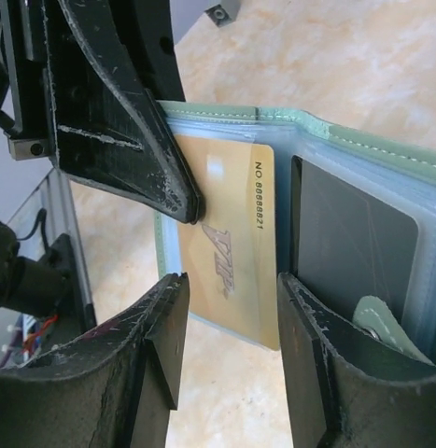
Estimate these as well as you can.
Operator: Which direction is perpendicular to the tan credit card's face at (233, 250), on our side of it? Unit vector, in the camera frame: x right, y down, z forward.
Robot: (-0.67, 0.32, -0.67)
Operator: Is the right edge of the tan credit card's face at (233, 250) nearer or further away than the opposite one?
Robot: nearer
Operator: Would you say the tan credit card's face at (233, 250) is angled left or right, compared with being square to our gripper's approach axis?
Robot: left
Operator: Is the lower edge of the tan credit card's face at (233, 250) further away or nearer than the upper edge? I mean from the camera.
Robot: further away
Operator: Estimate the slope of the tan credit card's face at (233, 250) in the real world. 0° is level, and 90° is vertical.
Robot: 43 degrees
